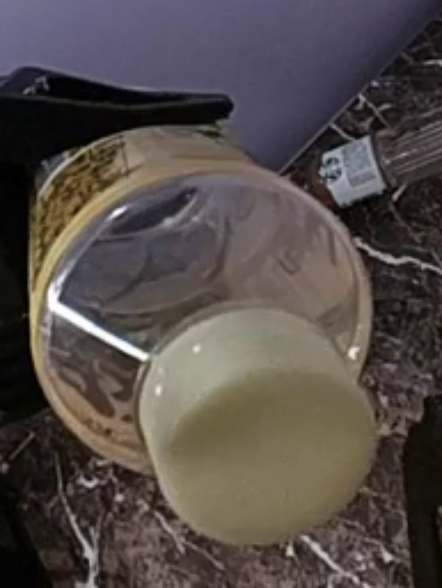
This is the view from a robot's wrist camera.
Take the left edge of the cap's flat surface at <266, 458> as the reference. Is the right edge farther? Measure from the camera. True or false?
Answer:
True
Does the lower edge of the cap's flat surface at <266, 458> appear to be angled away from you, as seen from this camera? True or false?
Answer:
True
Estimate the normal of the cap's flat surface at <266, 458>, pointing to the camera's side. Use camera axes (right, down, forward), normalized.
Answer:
[0.12, 0.26, -0.96]
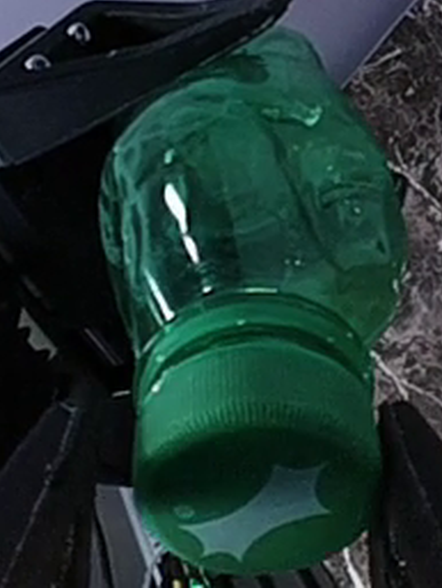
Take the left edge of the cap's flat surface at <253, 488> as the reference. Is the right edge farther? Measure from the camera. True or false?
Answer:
False
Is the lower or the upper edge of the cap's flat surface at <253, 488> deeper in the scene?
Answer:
The lower edge
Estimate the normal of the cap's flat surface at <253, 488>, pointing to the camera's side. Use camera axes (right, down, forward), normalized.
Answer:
[-0.15, 0.46, -0.88]
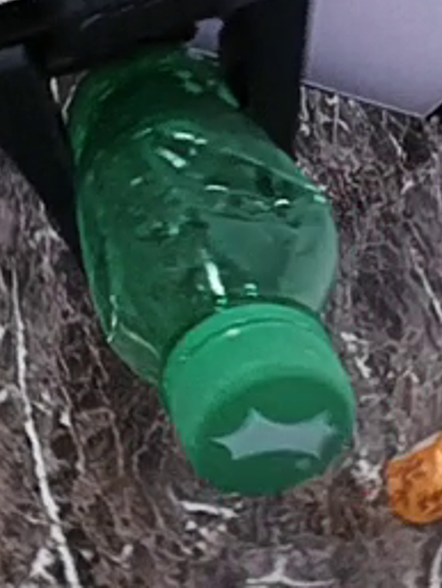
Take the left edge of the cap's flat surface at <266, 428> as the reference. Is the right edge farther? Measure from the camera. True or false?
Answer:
True
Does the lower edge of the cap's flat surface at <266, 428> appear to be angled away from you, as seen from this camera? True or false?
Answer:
True
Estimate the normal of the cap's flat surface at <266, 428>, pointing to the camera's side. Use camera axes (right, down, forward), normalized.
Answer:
[0.23, 0.46, -0.86]
